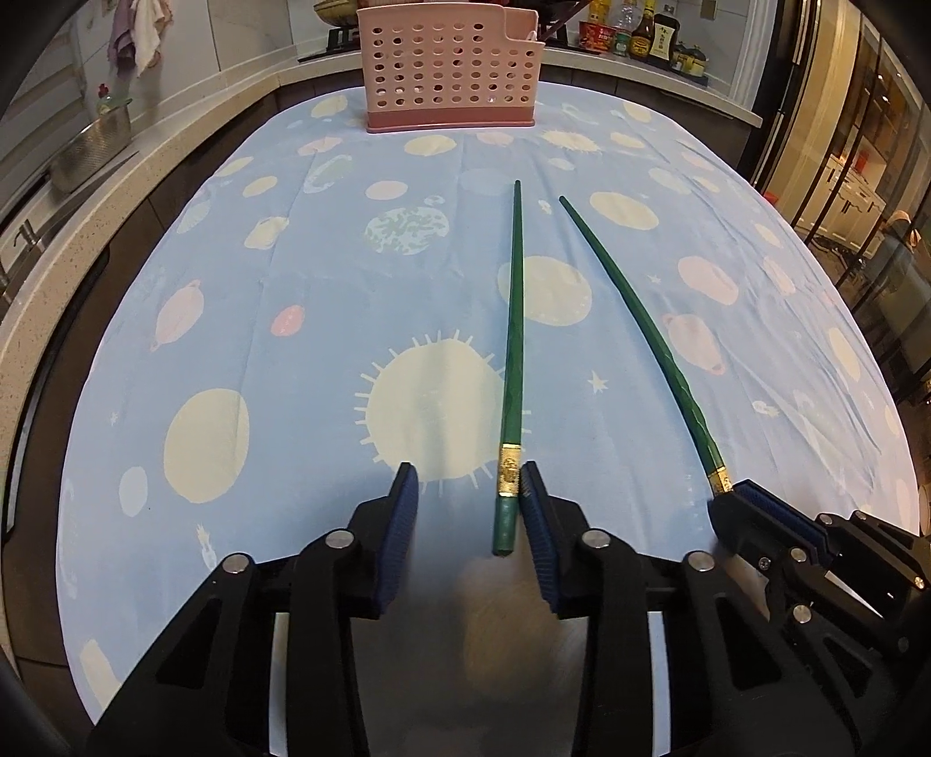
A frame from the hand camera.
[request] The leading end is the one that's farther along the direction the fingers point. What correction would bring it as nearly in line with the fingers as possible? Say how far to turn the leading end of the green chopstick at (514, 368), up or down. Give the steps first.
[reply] Ends: upper (517, 180); lower (501, 556)
Axis, lower to upper (right, down, forward): (0.11, -0.85, 0.52)
Fingers: (-0.01, -0.27, 0.96)
Result: turn it 43 degrees down
